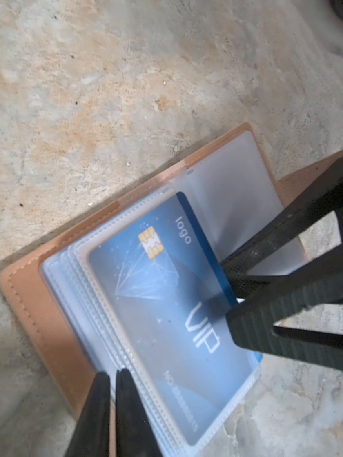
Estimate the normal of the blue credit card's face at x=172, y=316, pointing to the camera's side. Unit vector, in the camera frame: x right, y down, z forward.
[0.65, -0.17, -0.75]

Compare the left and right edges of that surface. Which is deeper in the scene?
the right edge

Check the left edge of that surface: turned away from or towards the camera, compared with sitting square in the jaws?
towards the camera

